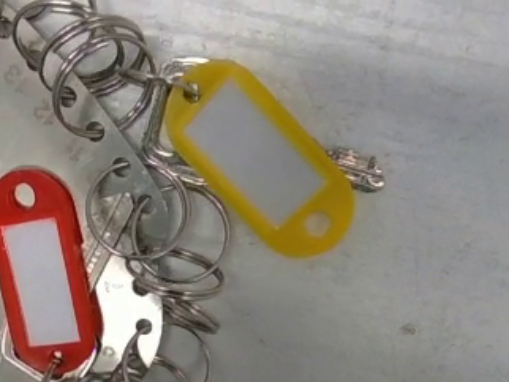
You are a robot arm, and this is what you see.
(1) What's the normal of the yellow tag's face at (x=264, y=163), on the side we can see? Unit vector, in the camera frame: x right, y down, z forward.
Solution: (-0.01, 0.10, -1.00)
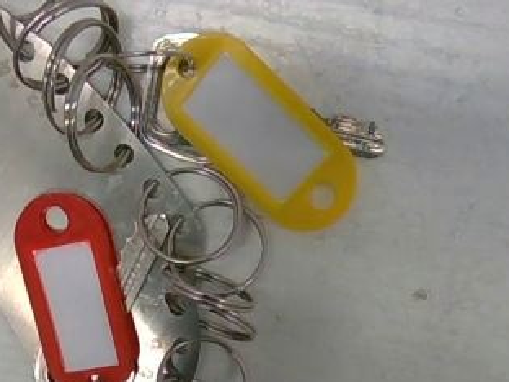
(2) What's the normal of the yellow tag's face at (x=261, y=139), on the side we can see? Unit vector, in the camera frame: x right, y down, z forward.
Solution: (0.00, 0.09, -1.00)
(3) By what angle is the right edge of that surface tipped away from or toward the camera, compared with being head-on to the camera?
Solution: 1° away
